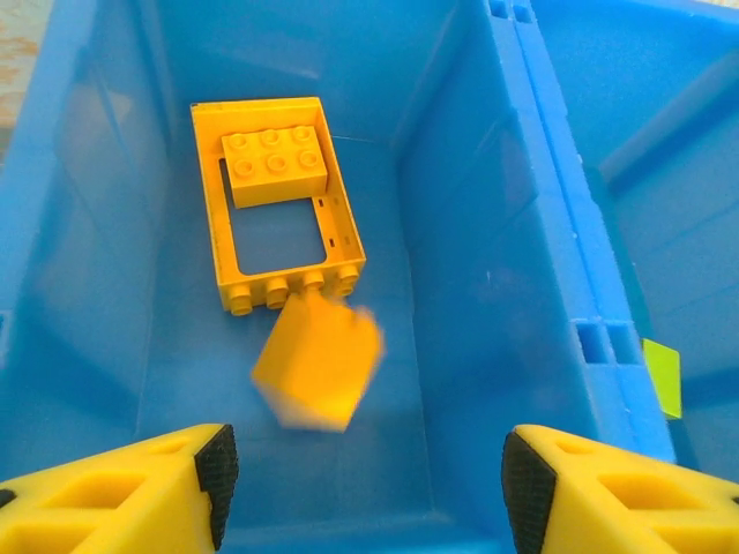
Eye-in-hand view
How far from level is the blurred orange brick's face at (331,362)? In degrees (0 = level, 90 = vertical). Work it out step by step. Normal (right, down, forward): [0.27, -0.46, -0.84]
Up: [0.24, -0.39, -0.89]
Result: 5 degrees.
